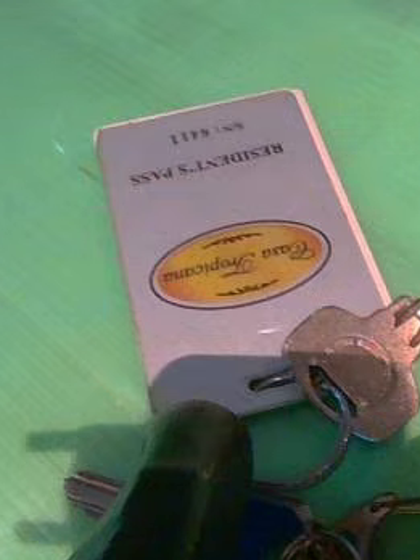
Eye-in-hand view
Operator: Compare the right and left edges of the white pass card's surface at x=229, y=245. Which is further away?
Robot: The left edge.
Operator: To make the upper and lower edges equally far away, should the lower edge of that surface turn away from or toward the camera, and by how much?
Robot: Turn it 39° away from the camera.
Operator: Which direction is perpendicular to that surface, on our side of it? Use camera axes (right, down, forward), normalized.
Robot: x=-0.19, y=-0.58, z=-0.79
